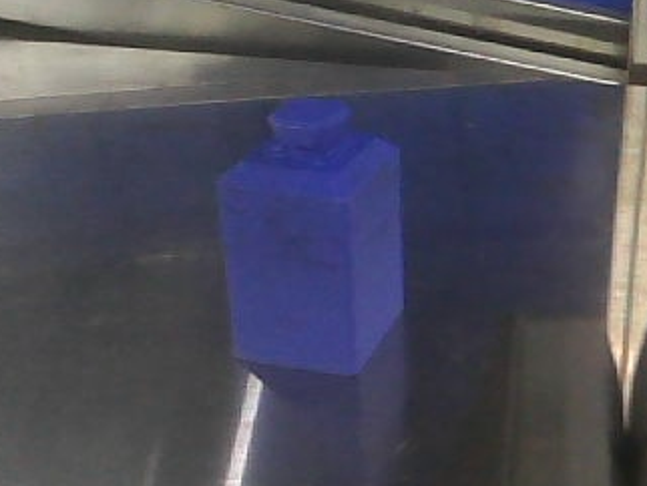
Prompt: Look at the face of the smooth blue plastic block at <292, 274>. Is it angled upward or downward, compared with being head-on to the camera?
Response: Down

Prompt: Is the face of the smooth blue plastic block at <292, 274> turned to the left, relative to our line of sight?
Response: Yes

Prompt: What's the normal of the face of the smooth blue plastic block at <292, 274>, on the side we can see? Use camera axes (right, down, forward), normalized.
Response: [-0.40, 0.46, -0.80]

